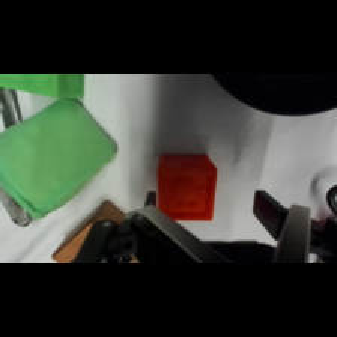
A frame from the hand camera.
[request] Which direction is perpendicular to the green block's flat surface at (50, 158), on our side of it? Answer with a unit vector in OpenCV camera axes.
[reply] (0.43, -0.18, -0.89)
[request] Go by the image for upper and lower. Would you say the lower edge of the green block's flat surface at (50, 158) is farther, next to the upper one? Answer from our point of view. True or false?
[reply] false
